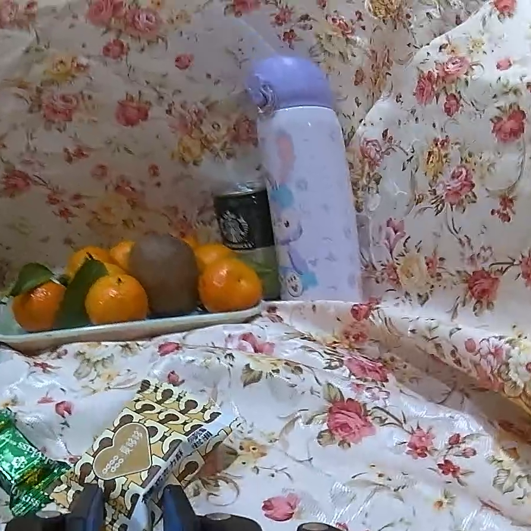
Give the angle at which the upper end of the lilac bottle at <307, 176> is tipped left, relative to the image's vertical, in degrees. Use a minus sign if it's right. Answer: 10
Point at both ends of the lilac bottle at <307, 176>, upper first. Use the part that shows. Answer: <278, 53> and <324, 303>
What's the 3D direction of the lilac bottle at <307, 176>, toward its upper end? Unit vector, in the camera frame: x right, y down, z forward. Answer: (-0.13, -0.99, -0.10)
